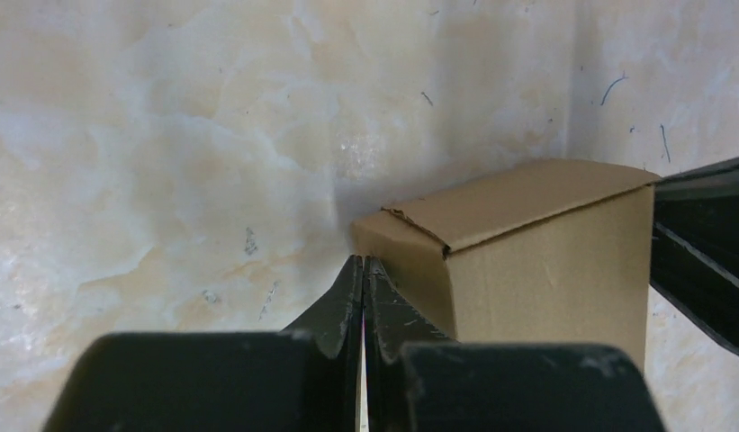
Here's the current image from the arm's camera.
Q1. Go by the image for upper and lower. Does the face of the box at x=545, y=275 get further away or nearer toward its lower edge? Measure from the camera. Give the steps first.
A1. Normal (right, down, forward): (0.36, 0.19, -0.91)
Result: further away

